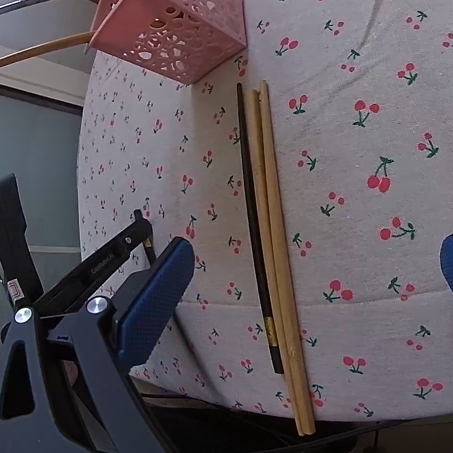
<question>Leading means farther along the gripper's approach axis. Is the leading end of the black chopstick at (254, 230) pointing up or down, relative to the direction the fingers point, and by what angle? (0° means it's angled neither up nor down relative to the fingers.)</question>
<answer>up by 58 degrees</answer>
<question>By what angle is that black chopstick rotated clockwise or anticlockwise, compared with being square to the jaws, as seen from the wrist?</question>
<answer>anticlockwise by 11 degrees</answer>
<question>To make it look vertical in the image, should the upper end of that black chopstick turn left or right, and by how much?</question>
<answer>turn it right by 8 degrees</answer>
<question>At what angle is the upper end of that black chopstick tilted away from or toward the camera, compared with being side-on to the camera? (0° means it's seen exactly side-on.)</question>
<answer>away by 6 degrees</answer>
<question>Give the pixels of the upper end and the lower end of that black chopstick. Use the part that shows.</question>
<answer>(240, 82) and (280, 374)</answer>
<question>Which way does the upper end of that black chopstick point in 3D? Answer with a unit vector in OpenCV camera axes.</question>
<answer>[-0.10, -0.99, 0.10]</answer>
